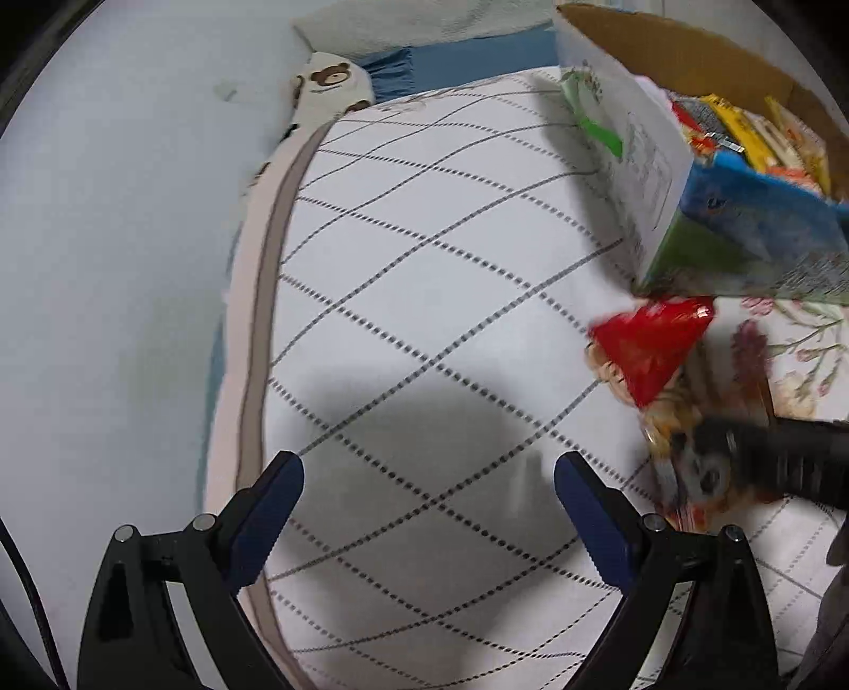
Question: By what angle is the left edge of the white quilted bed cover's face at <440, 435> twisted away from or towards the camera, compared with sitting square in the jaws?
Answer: 9 deg away

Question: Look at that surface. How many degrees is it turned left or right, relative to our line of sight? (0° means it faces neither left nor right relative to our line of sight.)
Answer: 5 deg left

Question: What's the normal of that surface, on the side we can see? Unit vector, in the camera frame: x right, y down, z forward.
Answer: x=-0.14, y=-0.21, z=-0.97

